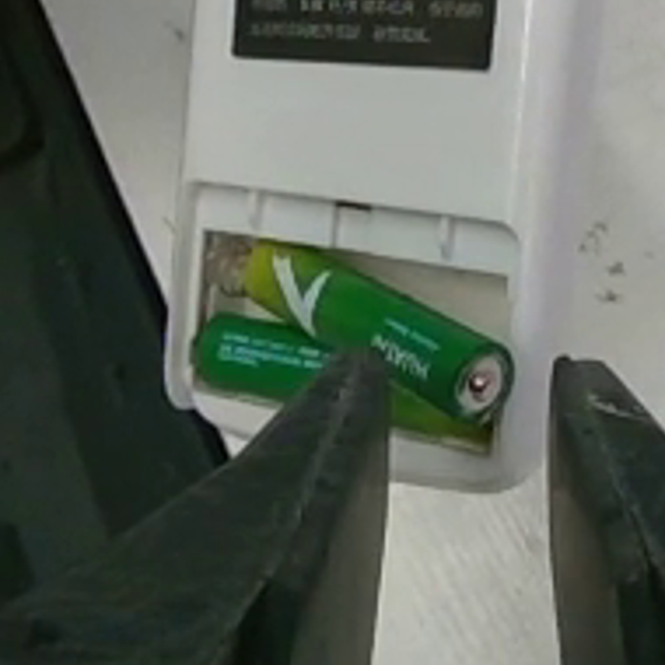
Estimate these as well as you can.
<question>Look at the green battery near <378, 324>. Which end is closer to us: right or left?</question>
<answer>the right end</answer>
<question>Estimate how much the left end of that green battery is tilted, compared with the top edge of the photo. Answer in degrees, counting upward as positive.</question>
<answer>28</answer>
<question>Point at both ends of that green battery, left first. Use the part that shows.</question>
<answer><249, 257> and <506, 391></answer>
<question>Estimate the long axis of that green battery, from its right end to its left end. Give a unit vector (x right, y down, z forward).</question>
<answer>[-0.76, -0.41, 0.50]</answer>
